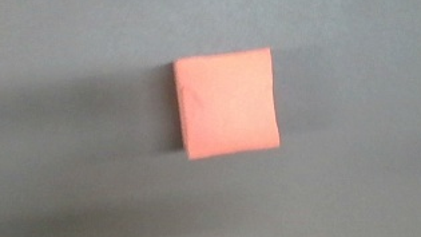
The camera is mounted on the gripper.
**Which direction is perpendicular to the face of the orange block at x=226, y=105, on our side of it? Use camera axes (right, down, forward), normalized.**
(0.14, 0.02, -0.99)

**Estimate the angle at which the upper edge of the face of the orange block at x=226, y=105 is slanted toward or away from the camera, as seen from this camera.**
0 degrees

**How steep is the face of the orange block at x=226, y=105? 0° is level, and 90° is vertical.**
4 degrees

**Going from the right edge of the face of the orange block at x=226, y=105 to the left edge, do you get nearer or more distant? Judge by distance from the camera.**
nearer

